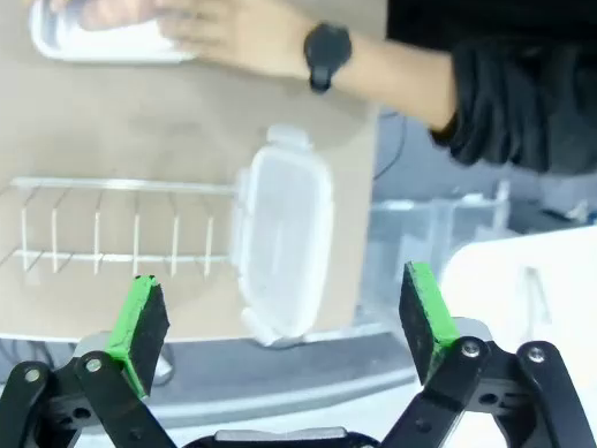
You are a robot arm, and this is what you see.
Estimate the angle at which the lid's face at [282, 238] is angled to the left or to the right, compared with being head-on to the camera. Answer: 60° left
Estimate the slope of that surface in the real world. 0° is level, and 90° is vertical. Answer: 79°
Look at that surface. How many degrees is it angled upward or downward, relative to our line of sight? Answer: 4° down
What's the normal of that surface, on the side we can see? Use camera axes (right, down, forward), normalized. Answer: [-0.85, 0.02, -0.53]
